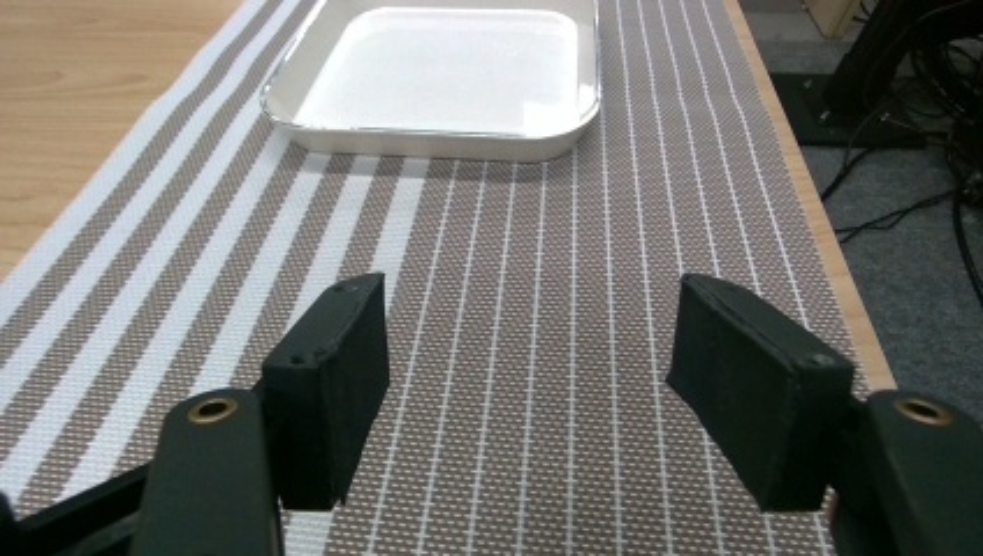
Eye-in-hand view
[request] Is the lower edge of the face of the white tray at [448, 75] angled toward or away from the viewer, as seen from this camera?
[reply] toward the viewer
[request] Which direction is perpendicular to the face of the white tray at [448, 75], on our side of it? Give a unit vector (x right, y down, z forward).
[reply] x=-0.03, y=-0.59, z=-0.80
